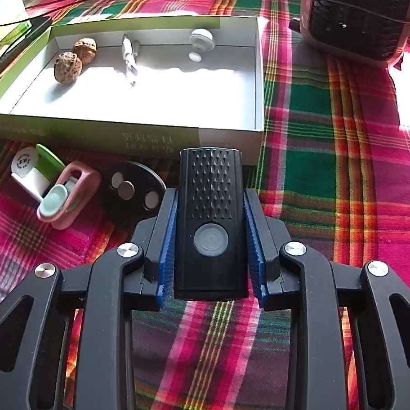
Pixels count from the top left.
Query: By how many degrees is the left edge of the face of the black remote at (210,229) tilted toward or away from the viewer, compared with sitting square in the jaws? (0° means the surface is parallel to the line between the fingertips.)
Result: 2° away
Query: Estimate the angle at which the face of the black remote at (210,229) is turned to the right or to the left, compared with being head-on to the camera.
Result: 1° left
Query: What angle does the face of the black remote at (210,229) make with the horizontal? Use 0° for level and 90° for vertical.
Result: 6°
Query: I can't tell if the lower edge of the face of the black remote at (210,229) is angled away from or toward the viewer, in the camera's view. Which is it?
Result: toward
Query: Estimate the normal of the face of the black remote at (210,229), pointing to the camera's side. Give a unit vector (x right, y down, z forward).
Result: (-0.03, -0.33, -0.94)
